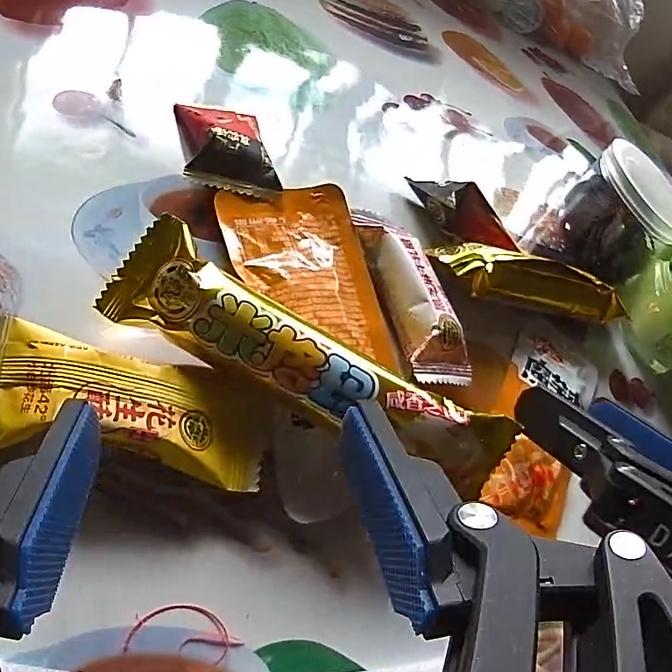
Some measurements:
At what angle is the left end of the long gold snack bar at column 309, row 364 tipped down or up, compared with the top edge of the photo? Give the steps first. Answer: Ends: left column 116, row 265; right column 503, row 457
Result: up by 26°
